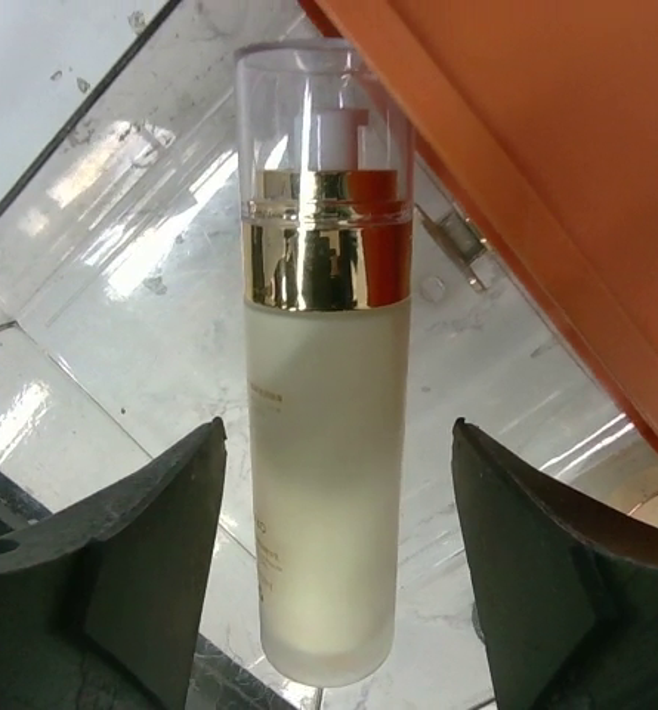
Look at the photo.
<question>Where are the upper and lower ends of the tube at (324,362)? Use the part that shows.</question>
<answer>(322,40) and (327,687)</answer>
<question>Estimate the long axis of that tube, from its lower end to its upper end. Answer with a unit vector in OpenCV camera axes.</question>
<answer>(-0.01, -0.95, -0.32)</answer>
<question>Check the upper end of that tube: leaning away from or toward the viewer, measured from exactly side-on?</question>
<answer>toward</answer>
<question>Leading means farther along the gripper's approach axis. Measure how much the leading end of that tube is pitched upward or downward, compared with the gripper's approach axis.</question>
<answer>up by 59 degrees</answer>
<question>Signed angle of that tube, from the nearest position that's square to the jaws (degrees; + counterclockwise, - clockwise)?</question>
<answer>-1</answer>
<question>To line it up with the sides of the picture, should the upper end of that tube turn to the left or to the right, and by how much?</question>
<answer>0 degrees</answer>
